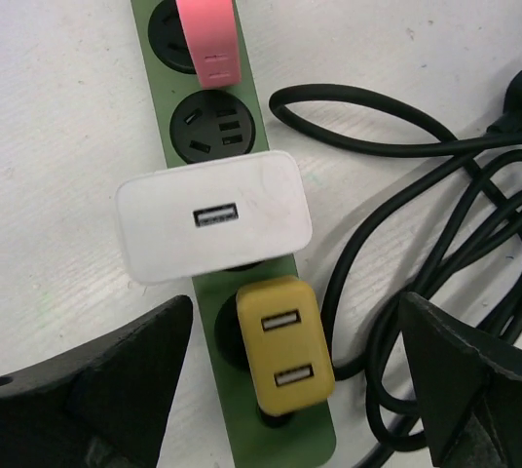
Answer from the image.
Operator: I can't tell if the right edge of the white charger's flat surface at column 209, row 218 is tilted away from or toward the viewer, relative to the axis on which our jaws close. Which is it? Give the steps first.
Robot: Normal (right, down, forward): [0.03, -0.06, -1.00]
Line between the fingertips: [0.99, 0.00, -0.13]
Result: away from the viewer
